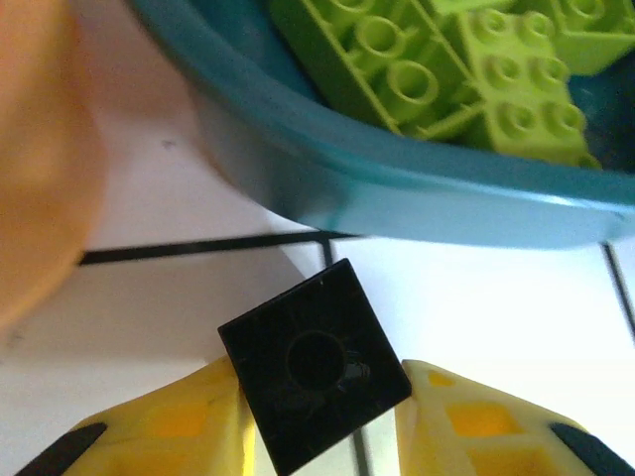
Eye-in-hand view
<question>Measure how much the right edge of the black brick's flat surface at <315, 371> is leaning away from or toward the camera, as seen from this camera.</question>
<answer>away from the camera by 3°</answer>
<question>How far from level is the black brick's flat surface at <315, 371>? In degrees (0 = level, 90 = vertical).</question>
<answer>8°</answer>
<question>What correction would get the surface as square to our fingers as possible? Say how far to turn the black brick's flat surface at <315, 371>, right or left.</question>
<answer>turn it left by 5°</answer>
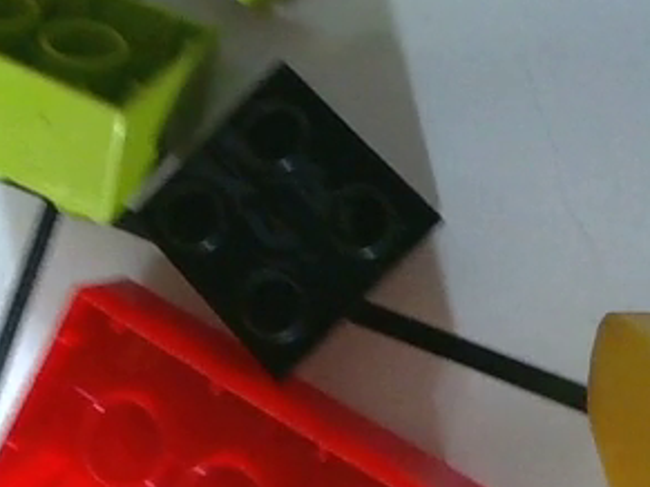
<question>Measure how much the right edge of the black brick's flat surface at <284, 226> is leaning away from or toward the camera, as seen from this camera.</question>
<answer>toward the camera by 6°</answer>
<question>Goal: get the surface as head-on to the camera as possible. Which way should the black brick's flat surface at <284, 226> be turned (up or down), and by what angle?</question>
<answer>turn it up by 2°</answer>
